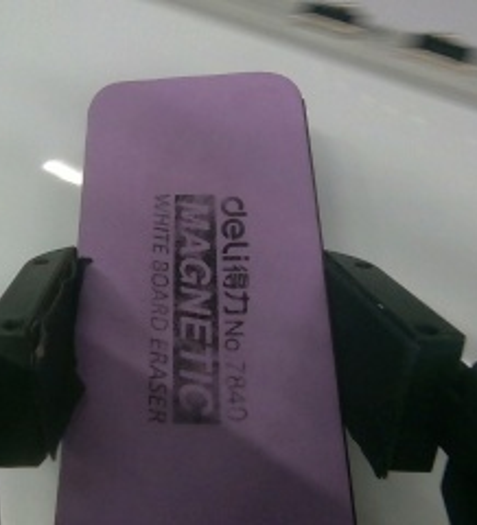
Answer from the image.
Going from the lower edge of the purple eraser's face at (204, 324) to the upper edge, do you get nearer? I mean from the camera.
No.
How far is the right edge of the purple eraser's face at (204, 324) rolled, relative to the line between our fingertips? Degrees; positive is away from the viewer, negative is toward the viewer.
-8
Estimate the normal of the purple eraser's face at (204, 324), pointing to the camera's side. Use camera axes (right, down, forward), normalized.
[0.05, -0.30, -0.95]
